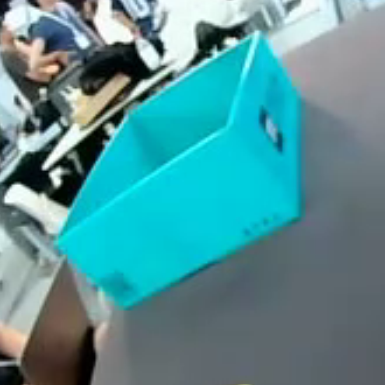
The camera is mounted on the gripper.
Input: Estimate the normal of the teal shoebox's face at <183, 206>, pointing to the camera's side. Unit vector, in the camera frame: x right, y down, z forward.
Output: [-0.15, 0.56, -0.81]
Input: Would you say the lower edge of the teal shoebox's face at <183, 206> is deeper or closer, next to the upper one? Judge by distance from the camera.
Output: Deeper.
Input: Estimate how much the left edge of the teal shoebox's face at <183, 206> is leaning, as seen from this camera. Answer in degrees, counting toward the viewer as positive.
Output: -11
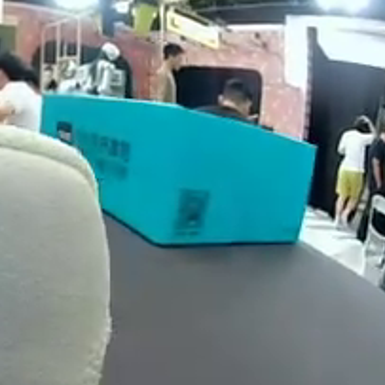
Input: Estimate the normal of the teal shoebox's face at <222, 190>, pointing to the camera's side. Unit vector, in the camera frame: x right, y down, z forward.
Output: [0.66, 0.26, -0.70]
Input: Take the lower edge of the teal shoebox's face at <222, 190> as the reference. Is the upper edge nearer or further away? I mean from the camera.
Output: Nearer.
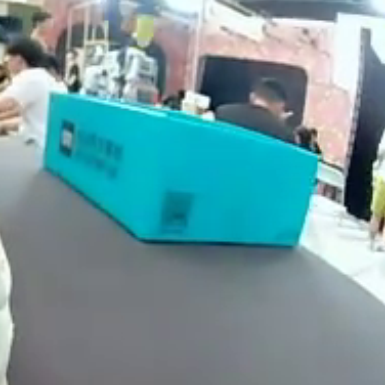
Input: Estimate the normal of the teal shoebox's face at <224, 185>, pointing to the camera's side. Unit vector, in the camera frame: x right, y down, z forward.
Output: [0.60, 0.29, -0.75]
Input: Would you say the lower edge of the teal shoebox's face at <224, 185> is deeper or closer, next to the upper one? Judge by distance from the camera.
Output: Deeper.
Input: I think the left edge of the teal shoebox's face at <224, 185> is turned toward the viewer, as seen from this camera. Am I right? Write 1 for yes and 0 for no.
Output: 1
